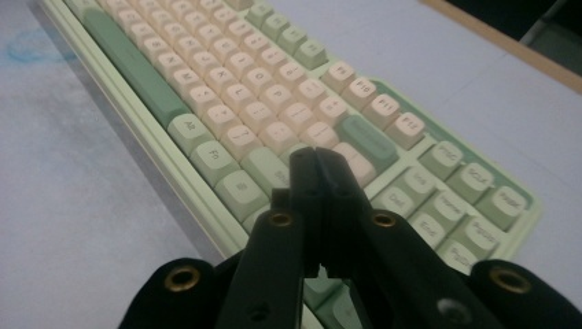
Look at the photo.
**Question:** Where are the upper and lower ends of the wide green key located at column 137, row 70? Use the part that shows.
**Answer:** column 87, row 10 and column 178, row 120

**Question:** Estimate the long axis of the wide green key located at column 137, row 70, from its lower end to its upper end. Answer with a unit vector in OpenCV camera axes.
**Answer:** [-0.65, -0.67, 0.36]

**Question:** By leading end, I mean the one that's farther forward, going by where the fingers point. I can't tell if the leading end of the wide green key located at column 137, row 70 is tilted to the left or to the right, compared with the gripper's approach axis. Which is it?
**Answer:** left

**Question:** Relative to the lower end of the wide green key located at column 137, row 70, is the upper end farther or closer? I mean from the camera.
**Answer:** farther

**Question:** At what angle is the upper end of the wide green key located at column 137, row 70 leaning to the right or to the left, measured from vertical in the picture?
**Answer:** left by 40 deg

